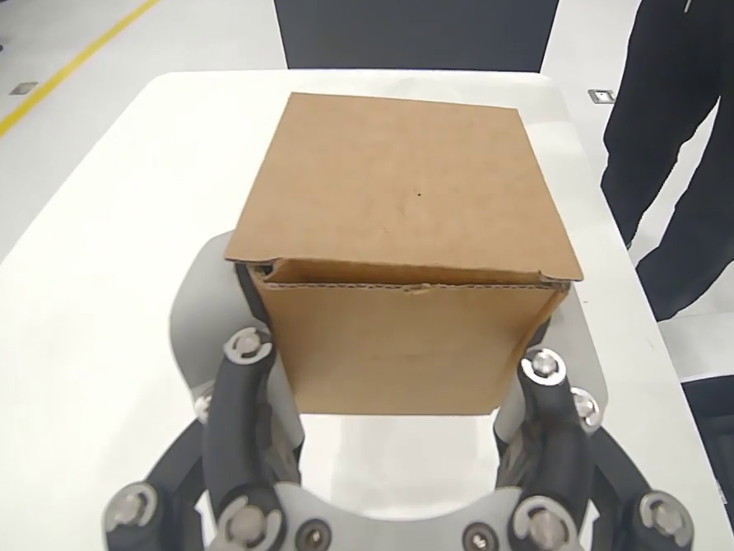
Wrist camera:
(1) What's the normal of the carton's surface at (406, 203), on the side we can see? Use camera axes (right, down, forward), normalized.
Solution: (0.00, -0.63, -0.77)
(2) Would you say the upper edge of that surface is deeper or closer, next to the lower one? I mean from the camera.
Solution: Deeper
